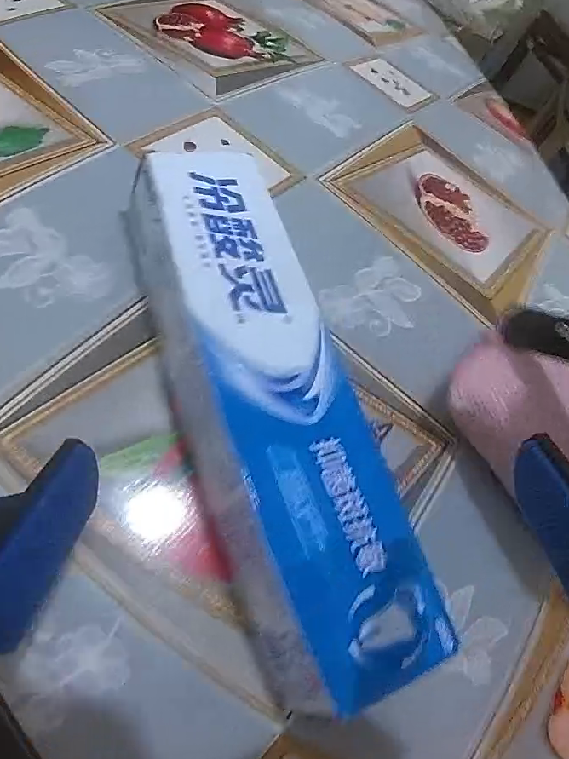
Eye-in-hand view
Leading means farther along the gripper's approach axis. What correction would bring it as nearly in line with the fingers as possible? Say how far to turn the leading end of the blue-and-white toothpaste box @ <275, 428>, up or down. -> turn it down by 46°
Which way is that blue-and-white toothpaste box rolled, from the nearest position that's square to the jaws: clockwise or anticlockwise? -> anticlockwise
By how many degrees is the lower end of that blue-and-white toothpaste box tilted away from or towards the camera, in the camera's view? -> towards by 21°
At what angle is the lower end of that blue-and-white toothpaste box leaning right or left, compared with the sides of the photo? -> right by 19°
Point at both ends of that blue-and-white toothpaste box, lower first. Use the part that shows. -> <381, 704> and <183, 143>
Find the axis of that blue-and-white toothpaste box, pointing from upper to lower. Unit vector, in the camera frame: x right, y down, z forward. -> (0.32, 0.89, -0.33)
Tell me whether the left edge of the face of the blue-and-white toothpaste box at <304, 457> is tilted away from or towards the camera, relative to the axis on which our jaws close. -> towards
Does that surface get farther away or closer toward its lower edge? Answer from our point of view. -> closer
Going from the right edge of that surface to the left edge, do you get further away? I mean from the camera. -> no
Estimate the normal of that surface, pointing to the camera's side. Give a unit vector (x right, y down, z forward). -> (0.35, -0.44, -0.83)
